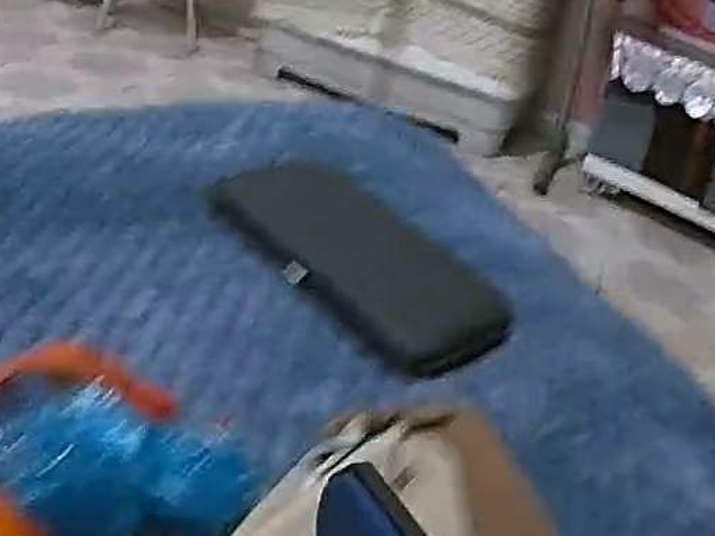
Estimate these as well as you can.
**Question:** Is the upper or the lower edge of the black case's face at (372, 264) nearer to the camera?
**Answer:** lower

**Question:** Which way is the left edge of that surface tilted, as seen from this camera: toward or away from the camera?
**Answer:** toward

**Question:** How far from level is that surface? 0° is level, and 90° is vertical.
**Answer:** 3 deg

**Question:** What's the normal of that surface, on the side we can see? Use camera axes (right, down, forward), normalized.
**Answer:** [0.25, -0.81, -0.54]

